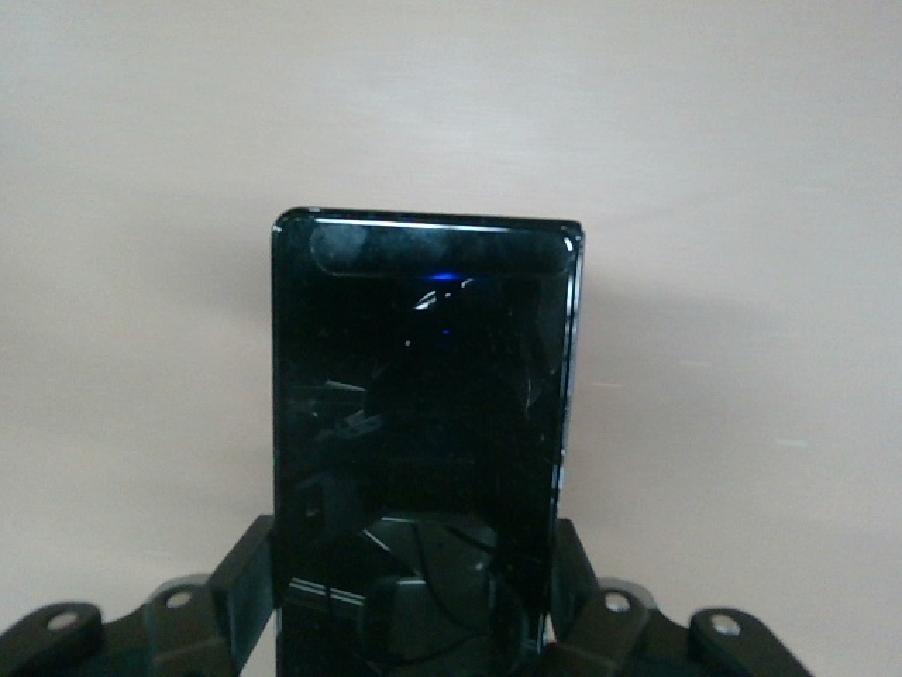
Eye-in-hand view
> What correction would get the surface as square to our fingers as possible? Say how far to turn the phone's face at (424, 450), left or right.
turn it 2° right
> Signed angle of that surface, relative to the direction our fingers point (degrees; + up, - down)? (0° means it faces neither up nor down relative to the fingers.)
-5
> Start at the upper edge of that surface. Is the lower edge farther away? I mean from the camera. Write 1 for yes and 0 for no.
1
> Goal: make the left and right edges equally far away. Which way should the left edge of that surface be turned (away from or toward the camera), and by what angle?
turn it 5° toward the camera
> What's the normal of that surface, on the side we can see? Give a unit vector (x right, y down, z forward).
(-0.03, 0.19, -0.98)
